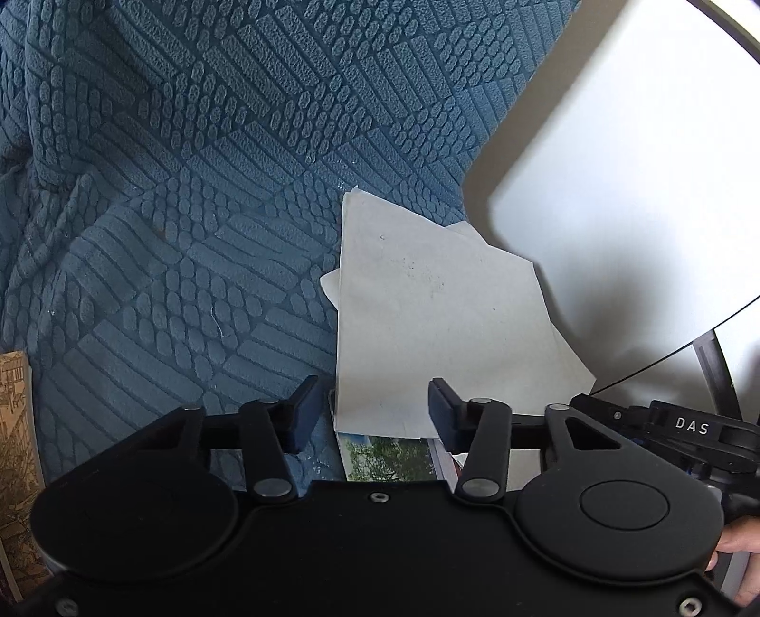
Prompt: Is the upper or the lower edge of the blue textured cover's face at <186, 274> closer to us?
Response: the lower edge

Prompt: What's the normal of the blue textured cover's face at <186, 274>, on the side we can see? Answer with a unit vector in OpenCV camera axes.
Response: x=0.43, y=-0.45, z=-0.78

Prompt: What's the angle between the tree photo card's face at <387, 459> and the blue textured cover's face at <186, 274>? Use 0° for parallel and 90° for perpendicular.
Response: 3°

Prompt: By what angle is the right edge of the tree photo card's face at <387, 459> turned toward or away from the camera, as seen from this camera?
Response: 25° away from the camera

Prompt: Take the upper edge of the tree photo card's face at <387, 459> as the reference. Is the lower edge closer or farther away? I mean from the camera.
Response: closer

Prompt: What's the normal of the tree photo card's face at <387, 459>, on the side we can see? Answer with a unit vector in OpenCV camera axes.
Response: x=0.40, y=-0.49, z=-0.78

